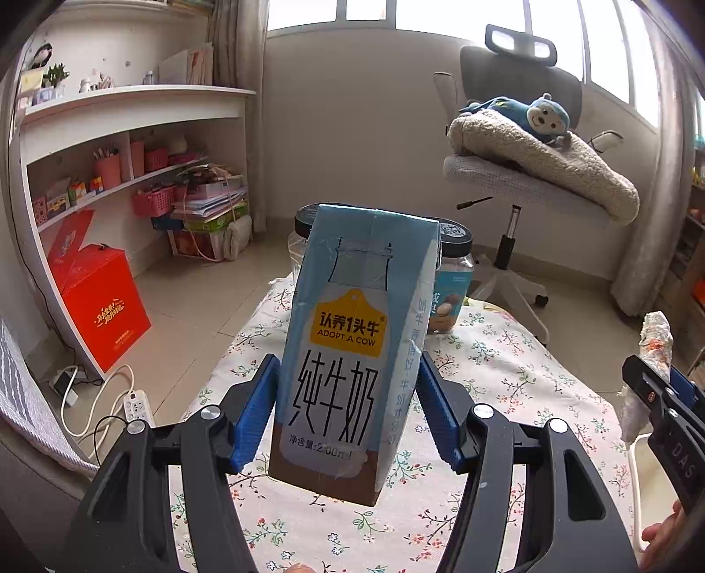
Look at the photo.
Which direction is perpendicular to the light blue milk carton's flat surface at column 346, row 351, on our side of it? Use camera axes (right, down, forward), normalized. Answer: [-0.13, -0.18, -0.97]
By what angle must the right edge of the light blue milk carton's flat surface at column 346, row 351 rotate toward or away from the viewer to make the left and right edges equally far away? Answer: turn it 9 degrees away from the viewer
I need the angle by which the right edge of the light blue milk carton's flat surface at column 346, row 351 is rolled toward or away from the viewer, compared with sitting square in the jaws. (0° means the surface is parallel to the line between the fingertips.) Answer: 9 degrees toward
